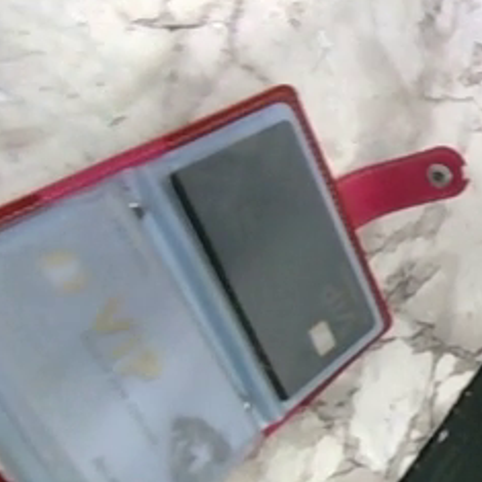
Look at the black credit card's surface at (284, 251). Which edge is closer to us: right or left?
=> The left edge
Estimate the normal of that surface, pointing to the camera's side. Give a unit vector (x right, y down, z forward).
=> x=0.65, y=-0.07, z=-0.75
